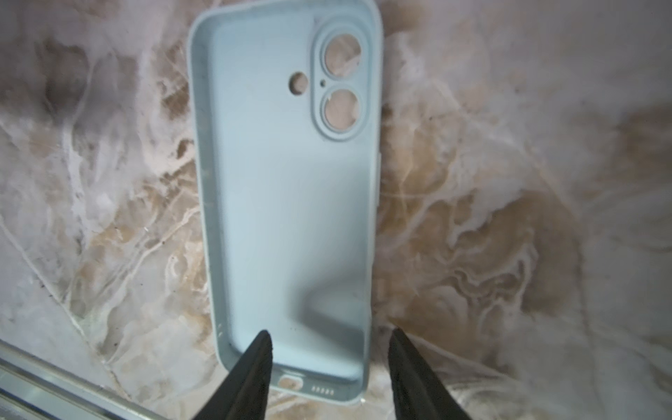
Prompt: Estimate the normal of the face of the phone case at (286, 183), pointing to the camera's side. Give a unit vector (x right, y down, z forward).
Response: x=-0.20, y=0.20, z=-0.96

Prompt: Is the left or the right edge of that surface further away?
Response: Left.

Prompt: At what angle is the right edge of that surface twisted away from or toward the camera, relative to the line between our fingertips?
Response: 13° toward.

